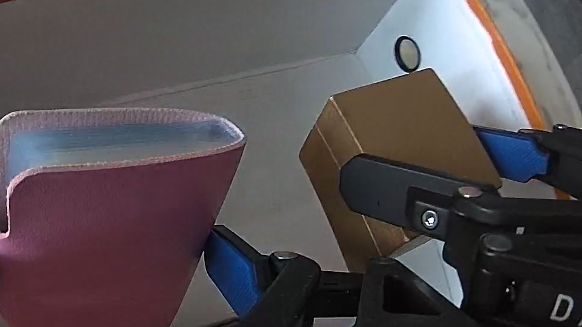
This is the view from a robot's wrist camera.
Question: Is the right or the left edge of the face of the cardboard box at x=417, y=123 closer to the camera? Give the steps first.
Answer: Normal (right, down, forward): x=0.27, y=-0.48, z=-0.83
Result: left

